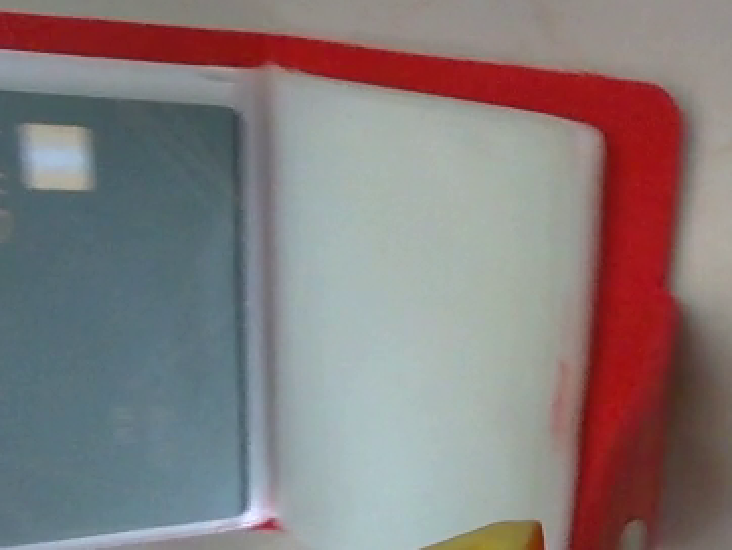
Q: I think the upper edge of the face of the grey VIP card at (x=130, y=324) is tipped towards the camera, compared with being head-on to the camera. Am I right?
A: Yes.
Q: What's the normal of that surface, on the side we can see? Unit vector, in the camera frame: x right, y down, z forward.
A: [0.33, 0.29, -0.90]
